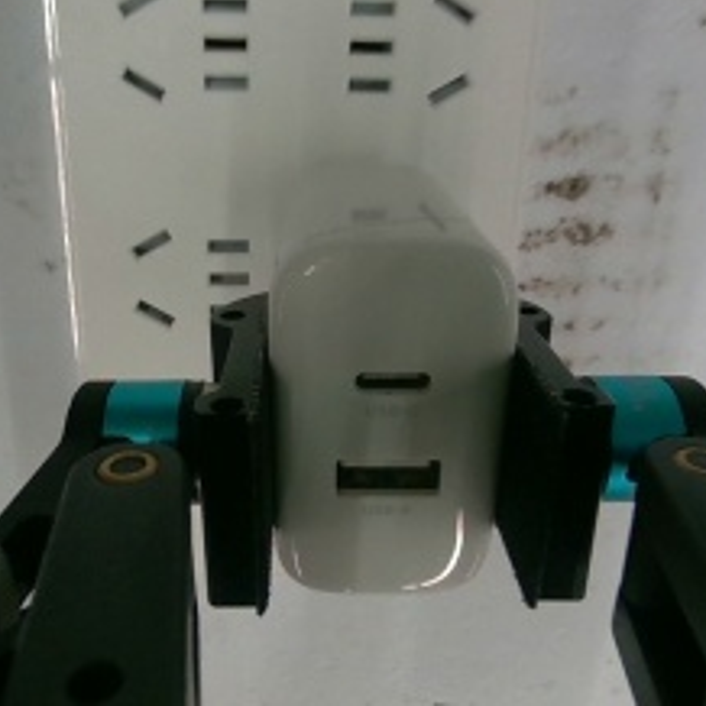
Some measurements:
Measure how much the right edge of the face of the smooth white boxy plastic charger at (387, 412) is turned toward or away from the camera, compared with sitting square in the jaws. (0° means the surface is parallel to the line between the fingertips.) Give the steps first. Normal (right, down, forward): x=0.08, y=0.34, z=-0.94
Line between the fingertips: x=1.00, y=0.00, z=0.08
Result: 0 degrees
